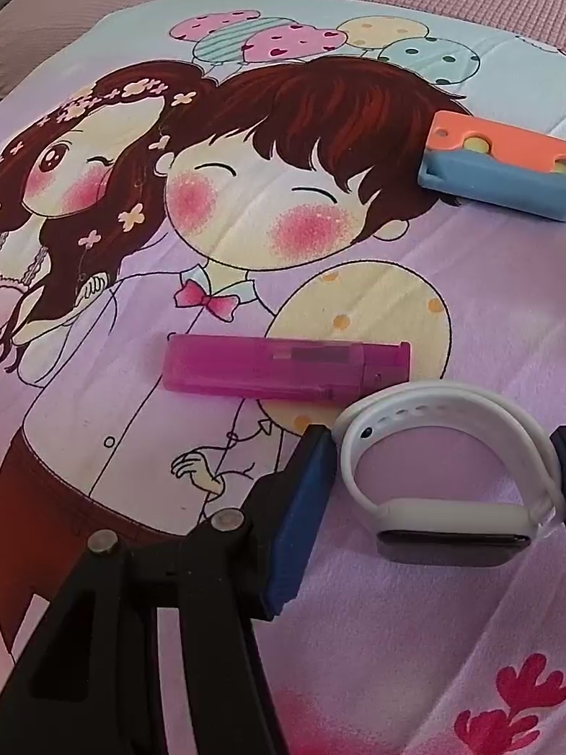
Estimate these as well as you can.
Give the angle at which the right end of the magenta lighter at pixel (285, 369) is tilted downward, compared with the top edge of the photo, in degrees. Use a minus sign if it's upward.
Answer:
3
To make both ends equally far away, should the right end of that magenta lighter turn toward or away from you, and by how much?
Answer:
turn it away from me by 16 degrees
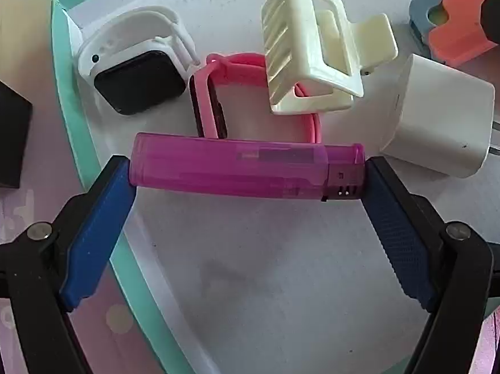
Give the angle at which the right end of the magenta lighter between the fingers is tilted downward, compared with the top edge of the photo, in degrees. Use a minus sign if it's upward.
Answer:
5
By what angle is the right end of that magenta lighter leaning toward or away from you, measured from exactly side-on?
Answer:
toward by 1 degree
